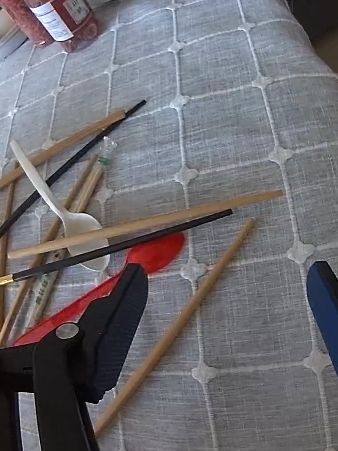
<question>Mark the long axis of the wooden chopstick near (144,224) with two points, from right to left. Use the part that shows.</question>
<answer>(282,190) and (8,254)</answer>
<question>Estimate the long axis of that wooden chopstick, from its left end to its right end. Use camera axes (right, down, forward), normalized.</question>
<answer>x=0.94, y=-0.22, z=-0.27</answer>
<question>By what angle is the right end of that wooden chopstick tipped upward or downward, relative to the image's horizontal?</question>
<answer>upward by 13 degrees</answer>
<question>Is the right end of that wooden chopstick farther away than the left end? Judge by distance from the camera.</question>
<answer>no</answer>
